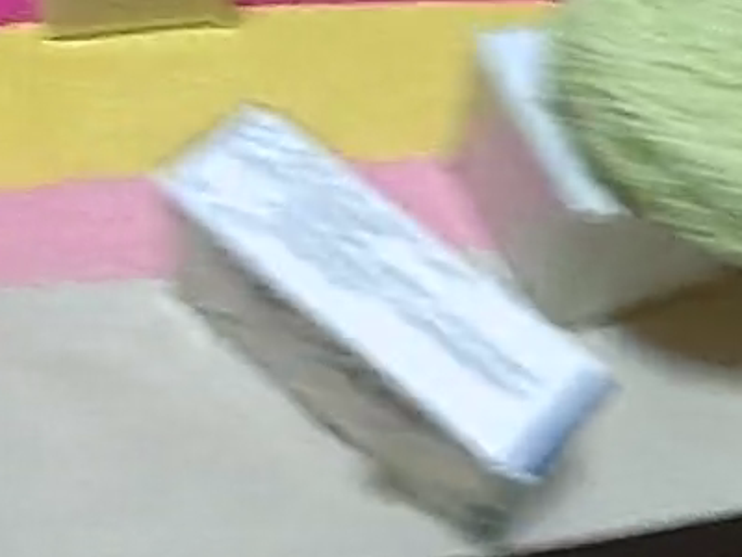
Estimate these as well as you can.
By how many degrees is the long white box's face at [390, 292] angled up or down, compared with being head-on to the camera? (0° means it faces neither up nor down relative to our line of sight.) up by 31°
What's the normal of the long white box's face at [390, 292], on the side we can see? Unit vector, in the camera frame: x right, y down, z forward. (0.08, -0.53, -0.85)
